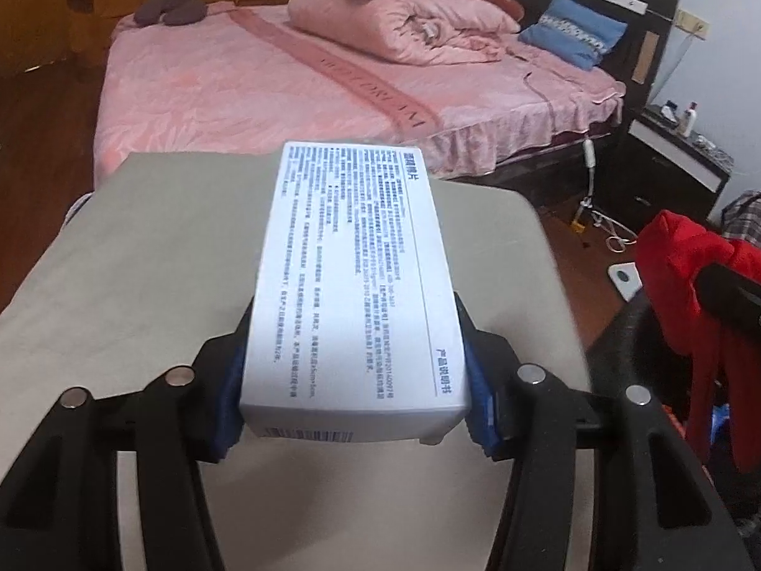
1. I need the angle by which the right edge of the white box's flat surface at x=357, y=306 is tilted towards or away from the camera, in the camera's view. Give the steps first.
Normal (right, down, forward): [0.13, -0.56, -0.82]
Result: 6 degrees away from the camera.
